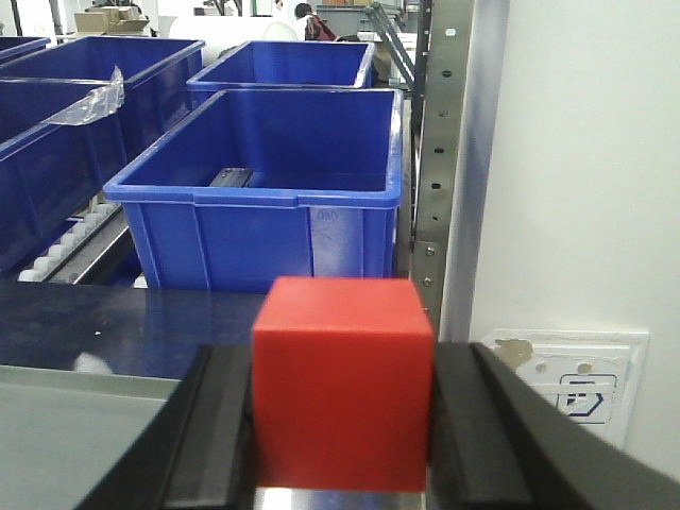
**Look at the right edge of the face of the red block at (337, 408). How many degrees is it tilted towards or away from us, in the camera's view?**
away by 4°

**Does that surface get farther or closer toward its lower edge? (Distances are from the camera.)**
farther

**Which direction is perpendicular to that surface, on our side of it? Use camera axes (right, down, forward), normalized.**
(0.06, 0.40, -0.91)

